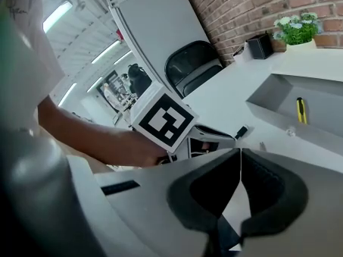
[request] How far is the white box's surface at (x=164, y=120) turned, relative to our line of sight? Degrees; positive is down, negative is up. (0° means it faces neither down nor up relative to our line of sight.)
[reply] 9
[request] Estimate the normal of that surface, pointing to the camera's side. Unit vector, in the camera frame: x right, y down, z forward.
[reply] x=0.07, y=0.22, z=-0.97
